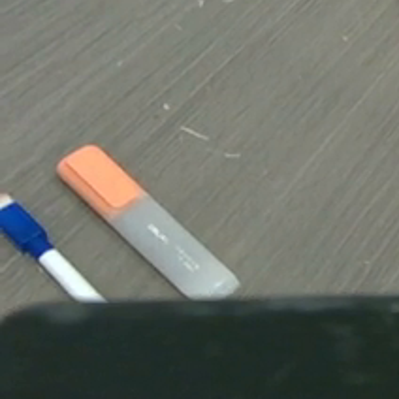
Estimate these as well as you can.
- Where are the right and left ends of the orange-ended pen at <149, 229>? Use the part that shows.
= <222, 301> and <72, 152>
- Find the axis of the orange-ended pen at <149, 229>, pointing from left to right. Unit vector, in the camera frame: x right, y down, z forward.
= x=0.64, y=0.69, z=-0.33
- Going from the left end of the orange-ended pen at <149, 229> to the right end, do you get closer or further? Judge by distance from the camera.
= closer
